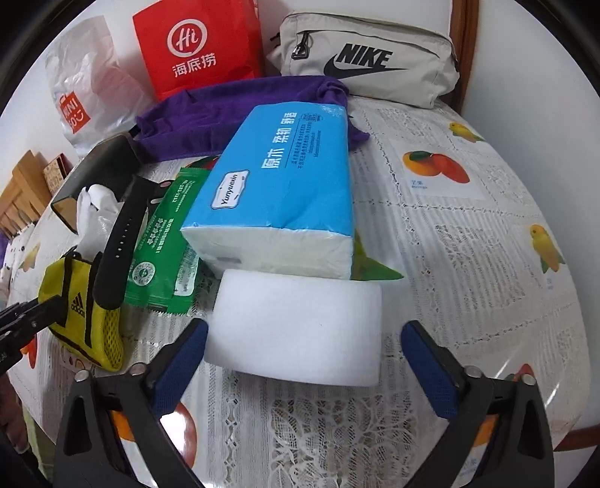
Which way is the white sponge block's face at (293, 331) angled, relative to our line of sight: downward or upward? up
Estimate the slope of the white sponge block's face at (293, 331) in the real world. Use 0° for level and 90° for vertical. 5°
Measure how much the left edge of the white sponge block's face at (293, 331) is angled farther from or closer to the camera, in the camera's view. farther by 5°
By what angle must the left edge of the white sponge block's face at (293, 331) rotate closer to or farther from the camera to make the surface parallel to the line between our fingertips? turn it closer to the camera by 2°
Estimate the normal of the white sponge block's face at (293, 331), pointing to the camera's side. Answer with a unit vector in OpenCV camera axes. [-0.05, -0.52, -0.86]
